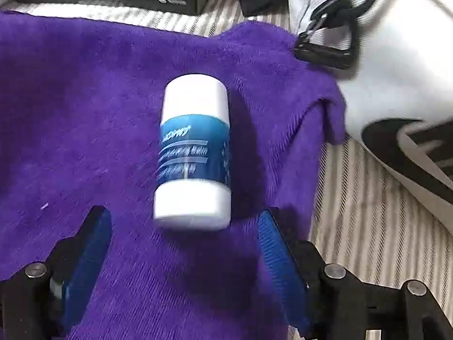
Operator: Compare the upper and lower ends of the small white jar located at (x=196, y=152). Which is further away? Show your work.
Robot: Ends: lower (x=193, y=229); upper (x=199, y=74)
Axis, upper to lower (right, down, forward): (0.01, 0.93, -0.38)
Result: The upper end.
